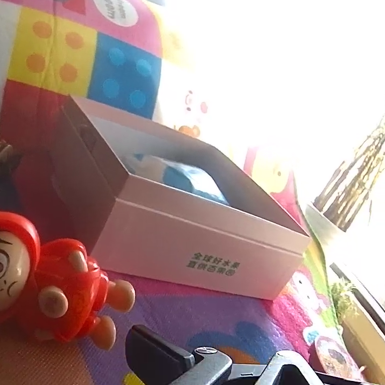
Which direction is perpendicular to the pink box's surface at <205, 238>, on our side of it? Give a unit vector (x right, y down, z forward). [0.45, 0.44, -0.78]
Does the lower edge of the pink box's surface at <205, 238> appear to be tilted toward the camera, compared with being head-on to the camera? nope
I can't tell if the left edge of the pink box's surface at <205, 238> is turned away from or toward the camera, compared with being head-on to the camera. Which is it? toward the camera
